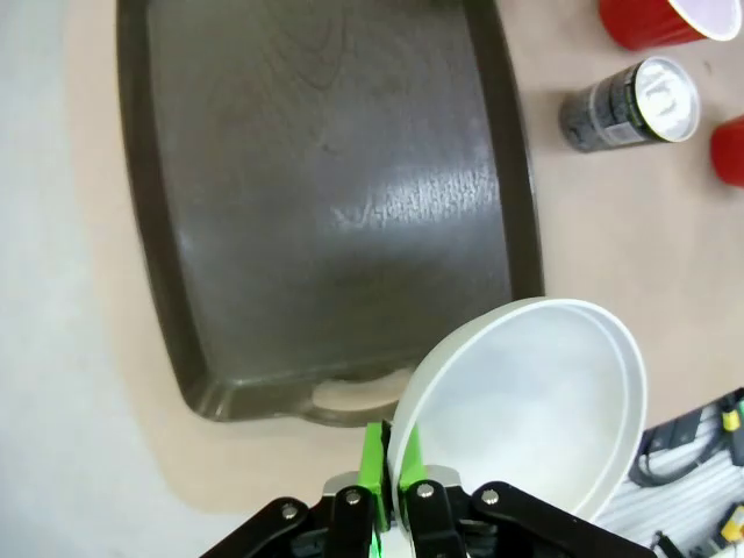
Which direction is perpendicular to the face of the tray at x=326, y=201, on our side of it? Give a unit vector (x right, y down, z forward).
[0.00, 0.20, -0.98]

